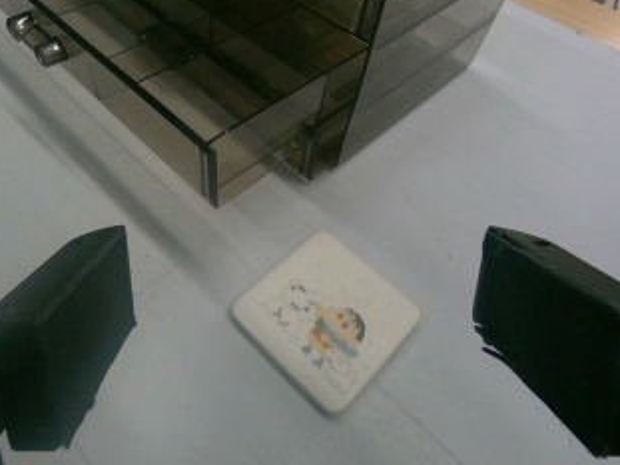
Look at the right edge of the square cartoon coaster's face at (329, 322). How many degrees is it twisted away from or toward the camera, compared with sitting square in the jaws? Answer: Away from the camera by 2 degrees
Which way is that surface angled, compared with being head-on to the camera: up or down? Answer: Up
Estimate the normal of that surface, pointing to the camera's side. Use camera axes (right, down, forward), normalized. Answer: x=0.14, y=-0.56, z=-0.82
